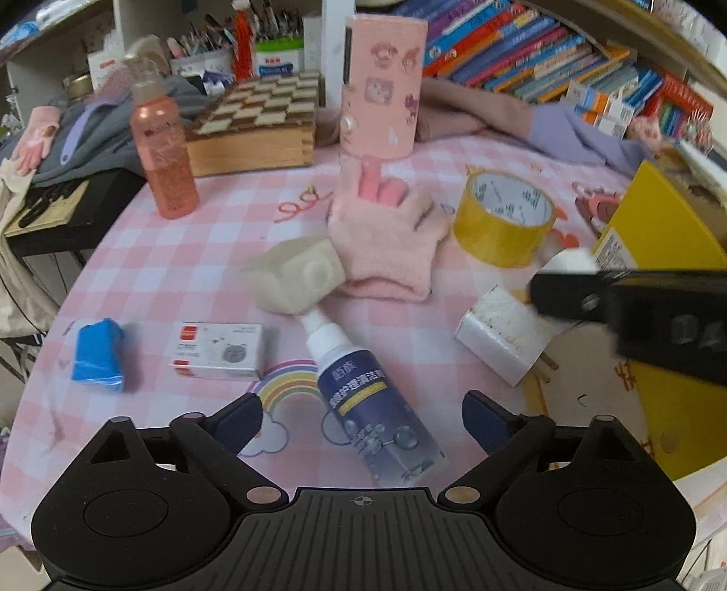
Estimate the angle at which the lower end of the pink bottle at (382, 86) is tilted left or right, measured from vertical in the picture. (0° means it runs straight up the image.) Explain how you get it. Ends: lower (376, 158); upper (388, 15)
Result: left by 5 deg
